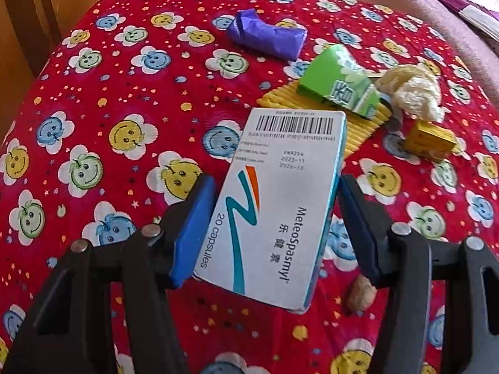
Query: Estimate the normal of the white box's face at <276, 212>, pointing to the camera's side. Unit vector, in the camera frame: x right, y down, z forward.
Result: x=-0.36, y=-0.37, z=-0.85
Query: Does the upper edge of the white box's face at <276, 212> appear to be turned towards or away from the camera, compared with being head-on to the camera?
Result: away
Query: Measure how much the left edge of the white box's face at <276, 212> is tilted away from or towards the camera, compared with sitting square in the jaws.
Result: away by 17 deg
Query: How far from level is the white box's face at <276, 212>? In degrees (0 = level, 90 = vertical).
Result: 26 deg
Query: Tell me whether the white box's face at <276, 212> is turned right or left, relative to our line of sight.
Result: left
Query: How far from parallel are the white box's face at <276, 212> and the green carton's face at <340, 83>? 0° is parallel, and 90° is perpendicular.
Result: 40 deg
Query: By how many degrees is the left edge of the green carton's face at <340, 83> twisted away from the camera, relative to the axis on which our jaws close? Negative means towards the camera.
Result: -10
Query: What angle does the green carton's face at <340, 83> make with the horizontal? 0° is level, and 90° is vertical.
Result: 31 deg
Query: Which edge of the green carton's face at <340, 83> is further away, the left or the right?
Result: right
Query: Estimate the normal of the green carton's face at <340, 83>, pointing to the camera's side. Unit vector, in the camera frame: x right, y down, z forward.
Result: x=0.08, y=0.13, z=-0.99
